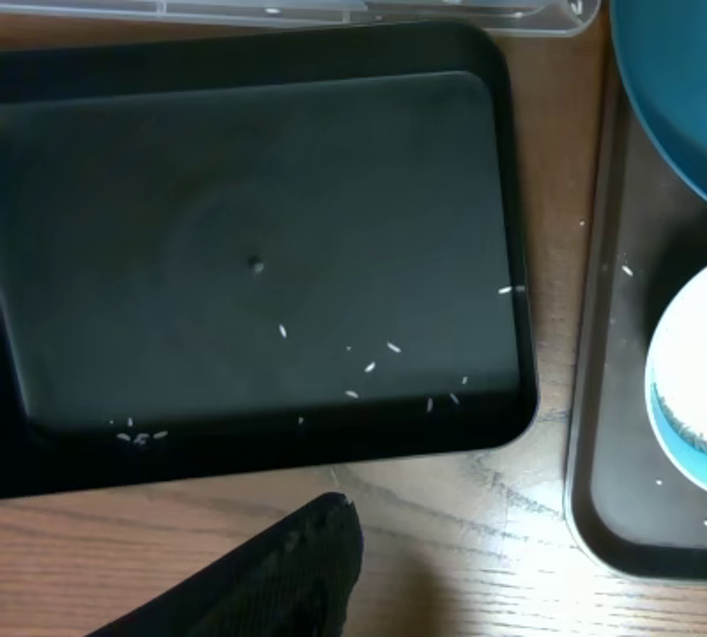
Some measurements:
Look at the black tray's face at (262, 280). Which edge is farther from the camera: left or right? left
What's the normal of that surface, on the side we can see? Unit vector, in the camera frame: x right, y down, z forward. (-0.31, 0.14, -0.94)
